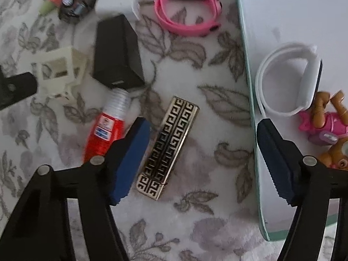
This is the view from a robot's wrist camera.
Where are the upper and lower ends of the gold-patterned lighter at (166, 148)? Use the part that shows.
(186, 100) and (146, 196)
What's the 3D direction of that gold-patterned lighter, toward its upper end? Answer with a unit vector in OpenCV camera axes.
x=0.39, y=-0.92, z=-0.05
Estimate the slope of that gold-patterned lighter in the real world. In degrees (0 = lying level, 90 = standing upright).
0 degrees
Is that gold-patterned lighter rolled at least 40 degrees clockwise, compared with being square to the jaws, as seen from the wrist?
no
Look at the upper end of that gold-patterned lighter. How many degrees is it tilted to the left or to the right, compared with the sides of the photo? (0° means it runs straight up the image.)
right by 23 degrees
